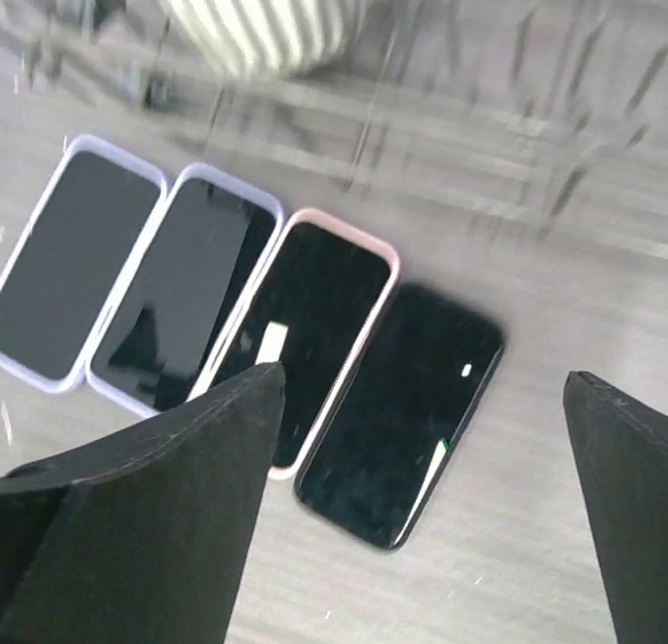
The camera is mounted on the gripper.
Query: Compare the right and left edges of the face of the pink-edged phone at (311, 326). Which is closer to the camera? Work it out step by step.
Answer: Normal (right, down, forward): [-0.25, -0.08, -0.96]
Result: right
